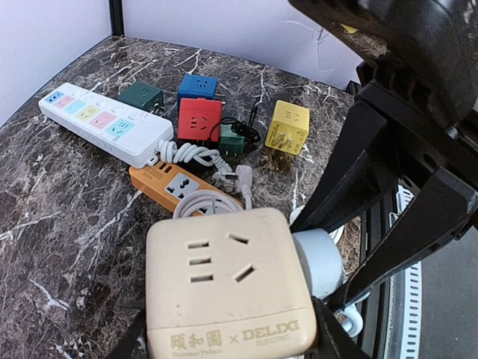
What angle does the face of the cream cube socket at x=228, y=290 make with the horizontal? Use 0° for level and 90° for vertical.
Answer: 11°
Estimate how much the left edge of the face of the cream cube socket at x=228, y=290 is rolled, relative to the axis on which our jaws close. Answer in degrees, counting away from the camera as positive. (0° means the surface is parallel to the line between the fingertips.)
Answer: -1
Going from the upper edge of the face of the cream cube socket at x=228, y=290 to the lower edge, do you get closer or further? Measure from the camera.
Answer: closer
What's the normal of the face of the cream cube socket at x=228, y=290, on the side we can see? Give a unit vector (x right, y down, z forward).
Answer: [0.01, -0.69, -0.72]
